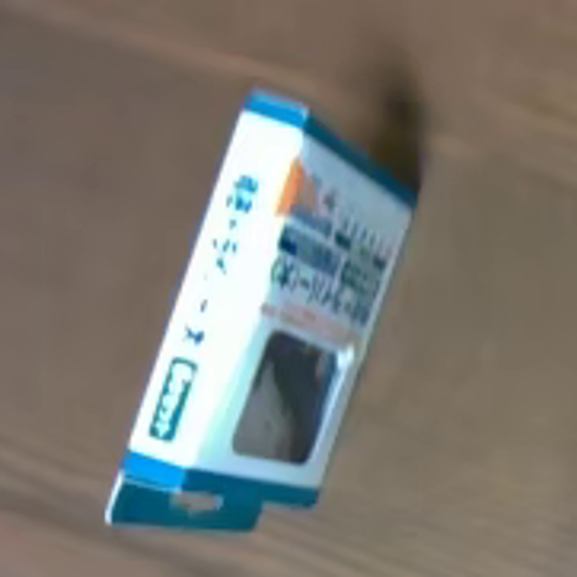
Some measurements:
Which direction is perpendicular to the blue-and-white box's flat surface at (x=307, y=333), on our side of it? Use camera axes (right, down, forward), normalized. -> x=0.79, y=0.24, z=-0.57
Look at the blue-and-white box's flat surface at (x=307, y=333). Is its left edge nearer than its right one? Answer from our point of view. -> Yep.
